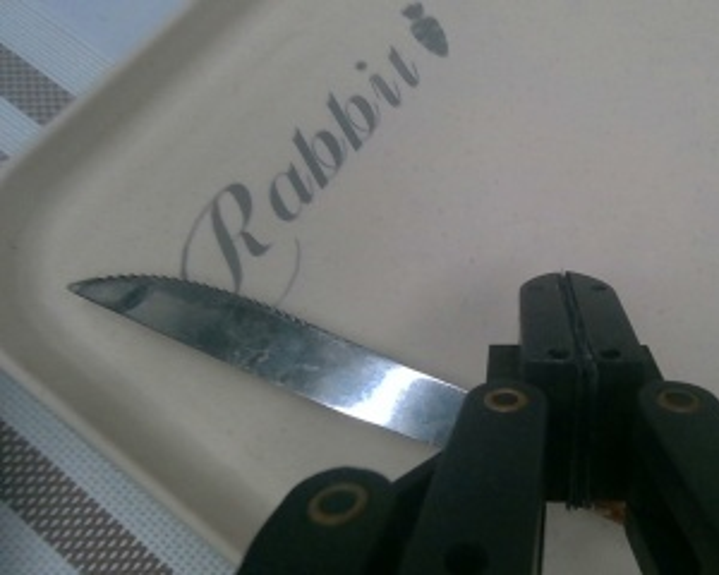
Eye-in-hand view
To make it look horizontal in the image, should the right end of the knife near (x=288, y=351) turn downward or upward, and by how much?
turn it up by 23°
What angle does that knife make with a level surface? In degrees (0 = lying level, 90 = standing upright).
1°
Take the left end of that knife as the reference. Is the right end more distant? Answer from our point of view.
no
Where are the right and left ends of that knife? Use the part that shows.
(x=454, y=421) and (x=84, y=265)
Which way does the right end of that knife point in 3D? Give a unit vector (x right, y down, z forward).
x=0.87, y=0.36, z=-0.35
